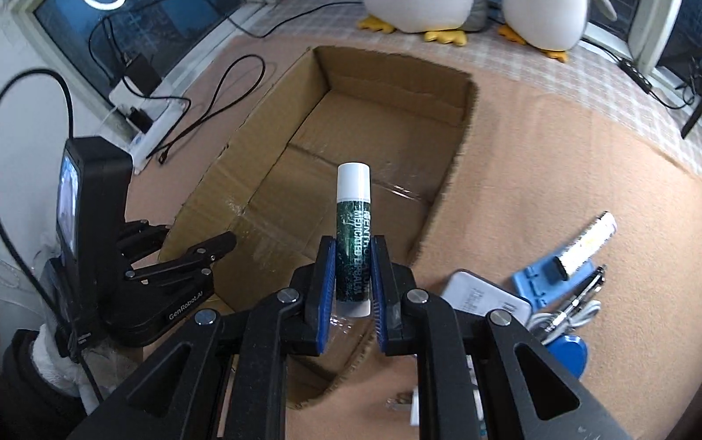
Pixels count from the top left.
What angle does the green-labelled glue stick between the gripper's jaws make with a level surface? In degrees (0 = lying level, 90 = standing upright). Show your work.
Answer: Ends: upper (355, 162); lower (352, 317)
Axis, lower to upper (right, down, forward): x=0.02, y=-0.98, z=0.19
Up: x=-0.22, y=-0.33, z=-0.92
Result: 8 deg
